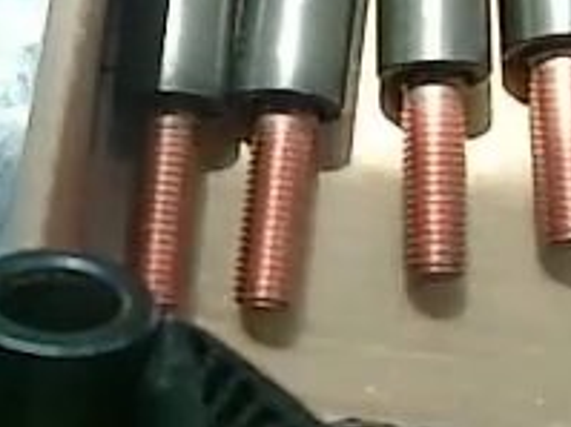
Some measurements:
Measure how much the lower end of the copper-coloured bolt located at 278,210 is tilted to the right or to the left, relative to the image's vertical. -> 7 degrees left
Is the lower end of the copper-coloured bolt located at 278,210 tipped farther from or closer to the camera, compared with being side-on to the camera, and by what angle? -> 8 degrees closer
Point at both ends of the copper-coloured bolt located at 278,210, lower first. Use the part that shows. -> 265,312 and 290,110
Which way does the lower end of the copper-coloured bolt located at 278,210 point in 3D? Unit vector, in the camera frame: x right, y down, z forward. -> (-0.13, 0.98, -0.14)
